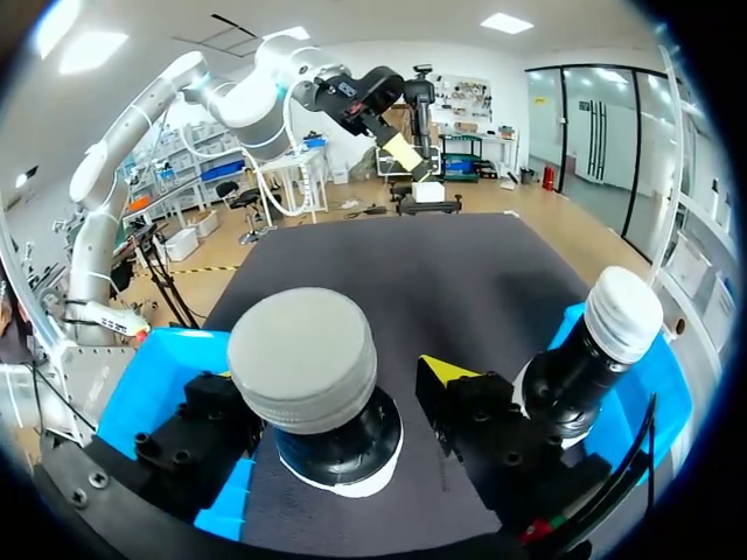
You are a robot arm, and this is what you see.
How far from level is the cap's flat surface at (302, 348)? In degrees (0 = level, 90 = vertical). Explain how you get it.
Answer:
Normal (right, down, forward): [-0.01, -0.72, -0.69]
Up: [-0.07, -0.79, -0.60]
Result: 7 degrees
